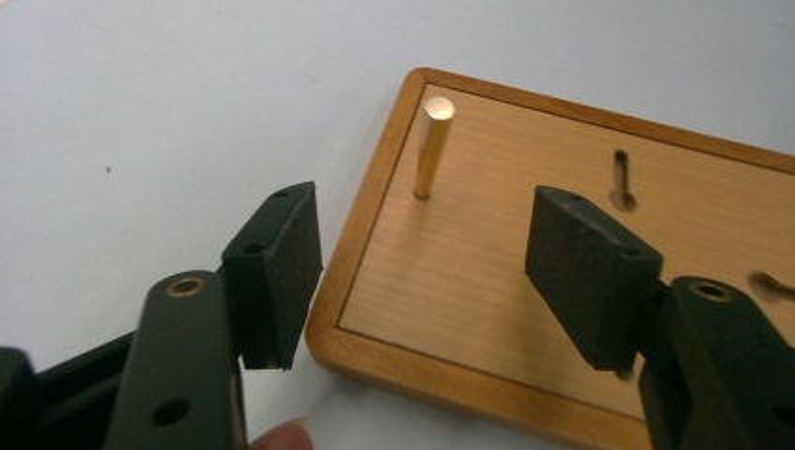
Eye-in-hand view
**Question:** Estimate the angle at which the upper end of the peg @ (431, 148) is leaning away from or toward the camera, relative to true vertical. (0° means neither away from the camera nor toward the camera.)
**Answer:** Toward the camera by 5 deg.

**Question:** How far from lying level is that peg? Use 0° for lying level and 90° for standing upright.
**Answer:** 85 deg.

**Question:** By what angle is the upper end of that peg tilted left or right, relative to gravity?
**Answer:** Right by 2 deg.

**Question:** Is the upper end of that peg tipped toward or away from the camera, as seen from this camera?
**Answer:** Toward the camera.

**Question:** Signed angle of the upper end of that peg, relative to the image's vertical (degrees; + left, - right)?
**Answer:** -14

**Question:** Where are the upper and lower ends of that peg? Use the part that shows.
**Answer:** (444, 97) and (419, 198)

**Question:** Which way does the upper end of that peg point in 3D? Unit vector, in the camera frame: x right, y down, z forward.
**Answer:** [0.07, -0.43, -0.90]

